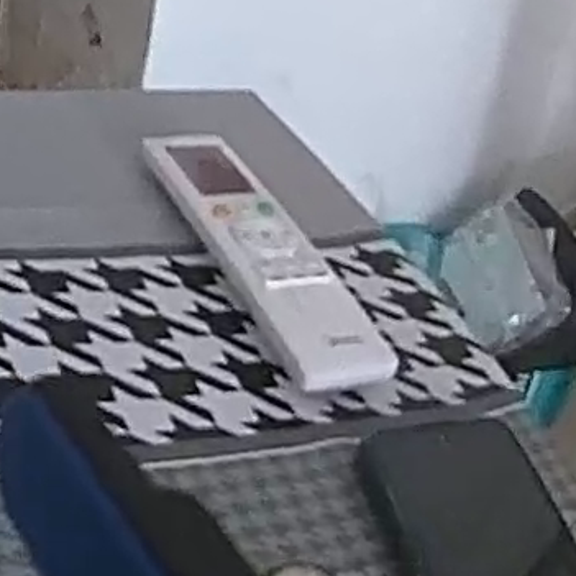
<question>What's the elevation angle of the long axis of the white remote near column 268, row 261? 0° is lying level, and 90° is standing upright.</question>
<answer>0°</answer>
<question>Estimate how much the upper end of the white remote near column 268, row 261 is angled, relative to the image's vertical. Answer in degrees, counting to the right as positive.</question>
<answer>-36</answer>
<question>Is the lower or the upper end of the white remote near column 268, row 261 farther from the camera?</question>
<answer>Upper</answer>
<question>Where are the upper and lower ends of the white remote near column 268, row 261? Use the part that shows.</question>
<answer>column 163, row 122 and column 364, row 404</answer>
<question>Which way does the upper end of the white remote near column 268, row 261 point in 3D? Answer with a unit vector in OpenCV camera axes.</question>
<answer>x=-0.46, y=-0.58, z=0.67</answer>
